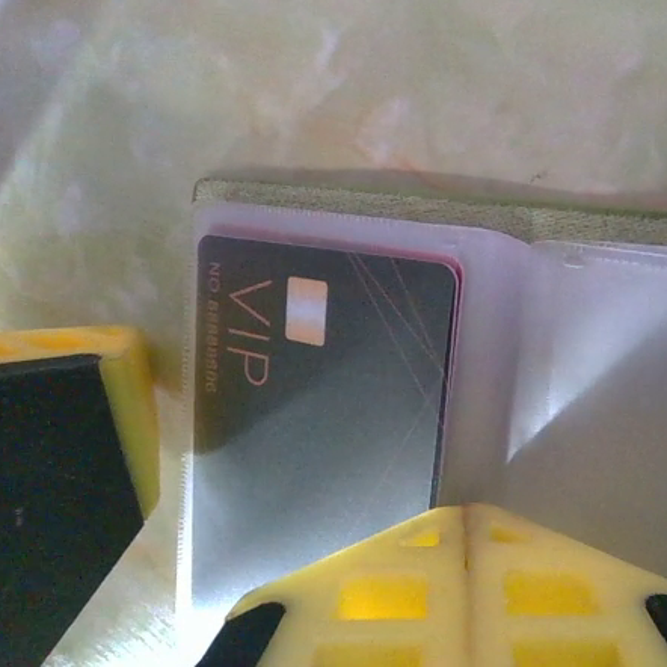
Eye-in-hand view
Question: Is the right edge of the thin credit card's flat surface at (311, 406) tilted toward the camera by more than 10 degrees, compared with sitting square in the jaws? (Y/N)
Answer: Y

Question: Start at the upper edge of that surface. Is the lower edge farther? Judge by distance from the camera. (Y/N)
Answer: Y

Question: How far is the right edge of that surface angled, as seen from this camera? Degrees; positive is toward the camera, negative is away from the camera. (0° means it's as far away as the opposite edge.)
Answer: 39

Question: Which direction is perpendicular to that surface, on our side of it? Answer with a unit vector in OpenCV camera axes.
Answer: (-0.59, 0.15, -0.79)

